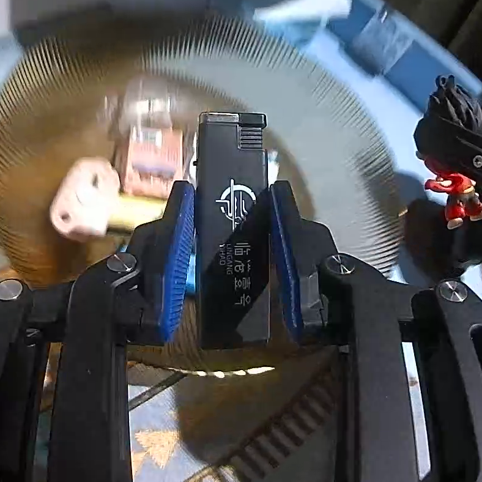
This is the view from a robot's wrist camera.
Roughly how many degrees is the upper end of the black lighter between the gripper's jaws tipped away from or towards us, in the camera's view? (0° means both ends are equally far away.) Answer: 2° away.
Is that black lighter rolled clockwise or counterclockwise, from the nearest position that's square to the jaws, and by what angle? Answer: 2° CCW.
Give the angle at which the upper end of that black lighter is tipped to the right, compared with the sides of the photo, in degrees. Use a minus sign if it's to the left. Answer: -2
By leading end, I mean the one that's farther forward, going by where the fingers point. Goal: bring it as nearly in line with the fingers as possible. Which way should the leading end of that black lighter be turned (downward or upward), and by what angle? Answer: Turn it 52° down.
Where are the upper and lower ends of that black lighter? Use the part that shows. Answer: (228, 112) and (237, 348)
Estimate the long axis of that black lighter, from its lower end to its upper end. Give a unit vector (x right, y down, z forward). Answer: x=-0.04, y=-1.00, z=0.01
